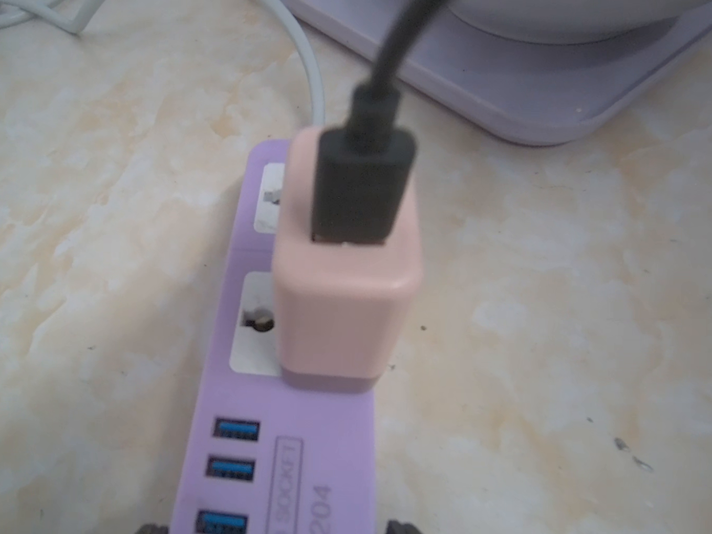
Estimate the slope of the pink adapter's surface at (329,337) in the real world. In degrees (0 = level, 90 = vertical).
78 degrees
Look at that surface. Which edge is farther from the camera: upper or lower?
lower
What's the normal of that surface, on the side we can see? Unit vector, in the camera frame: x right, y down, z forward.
[0.04, 0.67, -0.75]
